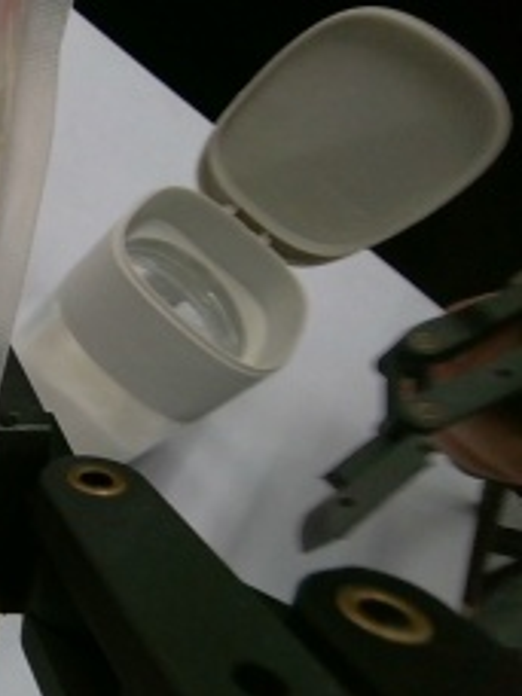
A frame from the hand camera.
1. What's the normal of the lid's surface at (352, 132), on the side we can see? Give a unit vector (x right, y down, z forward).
[-0.26, 0.46, -0.85]
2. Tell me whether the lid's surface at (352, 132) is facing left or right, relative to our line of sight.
left
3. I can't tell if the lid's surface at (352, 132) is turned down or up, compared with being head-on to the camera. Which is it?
down
